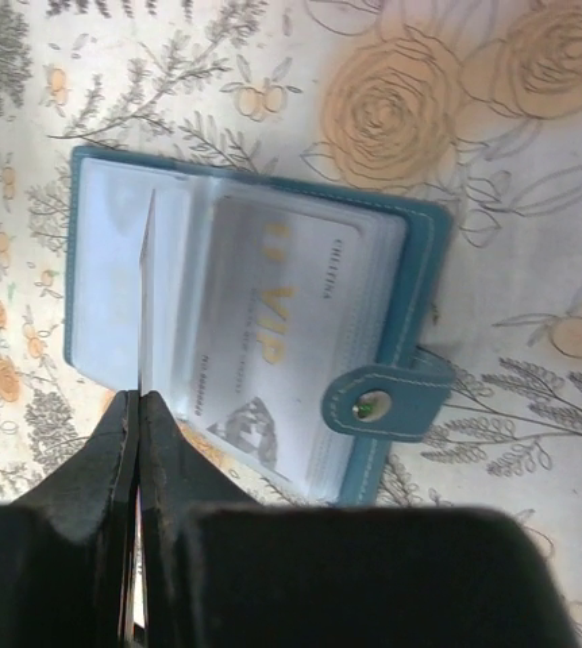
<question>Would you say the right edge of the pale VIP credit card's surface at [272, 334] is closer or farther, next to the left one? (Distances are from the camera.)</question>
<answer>closer</answer>
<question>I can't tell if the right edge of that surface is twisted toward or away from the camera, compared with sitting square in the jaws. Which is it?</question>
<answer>toward</answer>
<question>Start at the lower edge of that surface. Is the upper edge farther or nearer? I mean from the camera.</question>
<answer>nearer</answer>
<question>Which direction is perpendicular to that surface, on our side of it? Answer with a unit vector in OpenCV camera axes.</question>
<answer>(-0.56, 0.16, -0.81)</answer>
